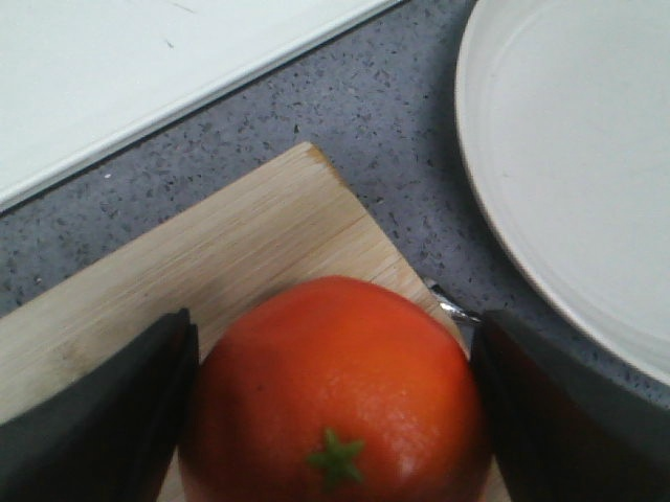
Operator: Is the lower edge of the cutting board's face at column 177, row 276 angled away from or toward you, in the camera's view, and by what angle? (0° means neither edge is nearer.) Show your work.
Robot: Normal (right, down, forward): (0.13, -0.27, -0.95)
Result: Toward by 13°
